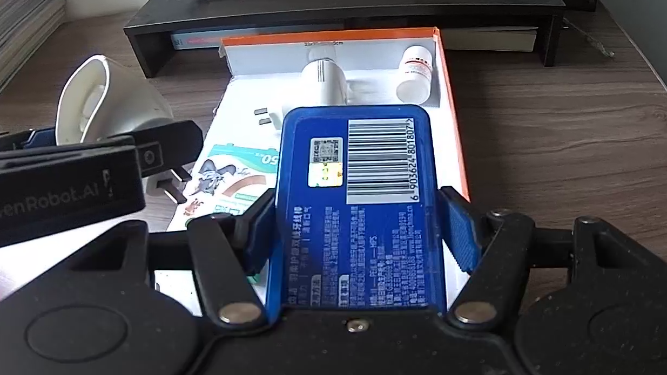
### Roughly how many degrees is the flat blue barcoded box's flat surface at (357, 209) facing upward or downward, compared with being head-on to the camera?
22° up.

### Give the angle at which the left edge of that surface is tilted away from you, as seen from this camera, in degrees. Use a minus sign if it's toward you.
3

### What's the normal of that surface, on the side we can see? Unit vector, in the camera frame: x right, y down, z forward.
x=-0.10, y=-0.42, z=-0.90

